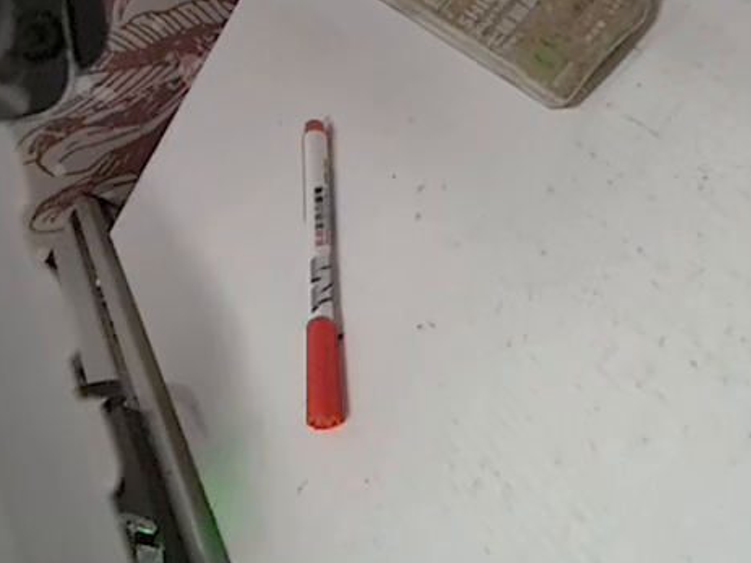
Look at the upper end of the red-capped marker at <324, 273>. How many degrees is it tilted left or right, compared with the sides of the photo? Left by 2°
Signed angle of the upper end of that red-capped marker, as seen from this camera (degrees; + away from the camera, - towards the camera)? 39
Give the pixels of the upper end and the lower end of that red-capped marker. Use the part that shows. <318, 120> and <329, 430>
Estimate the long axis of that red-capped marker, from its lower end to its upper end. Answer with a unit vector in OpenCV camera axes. (-0.07, -0.78, 0.62)
